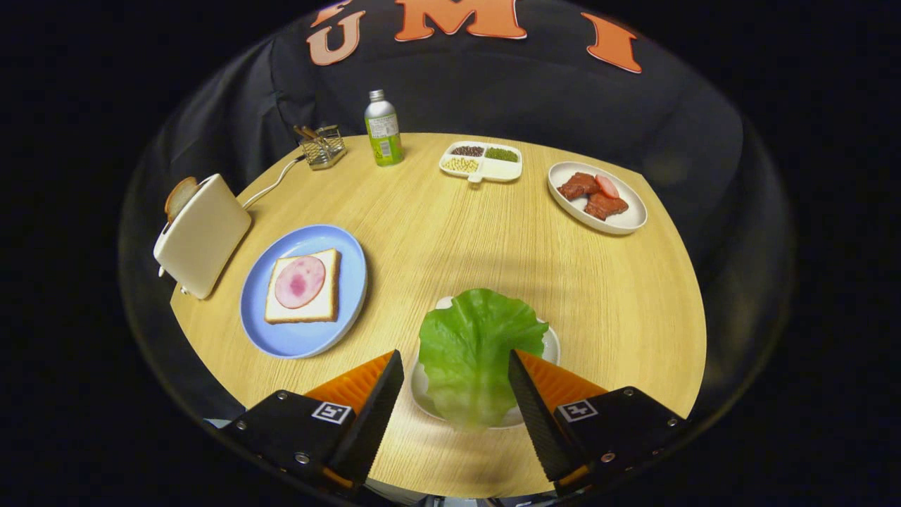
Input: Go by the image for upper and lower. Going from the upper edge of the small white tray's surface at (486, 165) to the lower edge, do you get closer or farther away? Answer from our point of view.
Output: Closer
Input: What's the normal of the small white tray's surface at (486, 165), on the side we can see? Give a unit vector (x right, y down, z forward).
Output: x=-0.05, y=-0.57, z=-0.82
